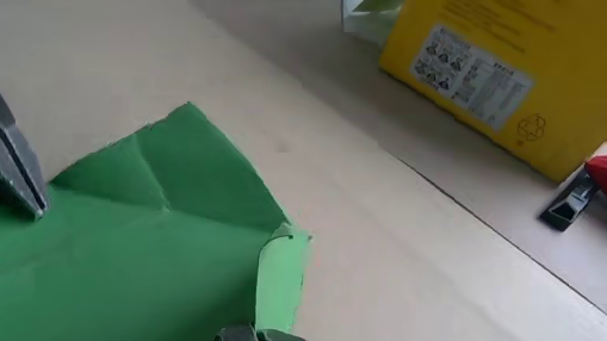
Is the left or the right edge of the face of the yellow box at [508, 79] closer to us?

the right edge

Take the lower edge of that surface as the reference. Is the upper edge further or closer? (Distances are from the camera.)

closer

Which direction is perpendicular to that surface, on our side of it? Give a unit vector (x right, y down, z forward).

[-0.56, 0.33, -0.76]

